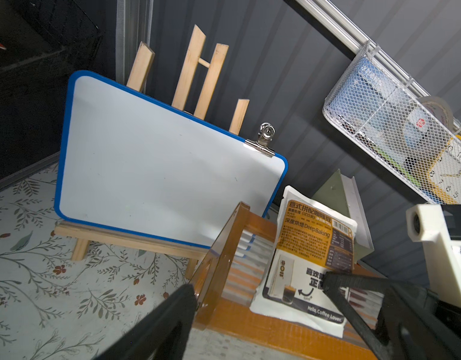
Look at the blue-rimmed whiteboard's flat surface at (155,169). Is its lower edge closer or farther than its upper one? Farther
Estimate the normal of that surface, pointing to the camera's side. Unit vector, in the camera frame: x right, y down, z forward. [-0.02, 0.46, -0.89]
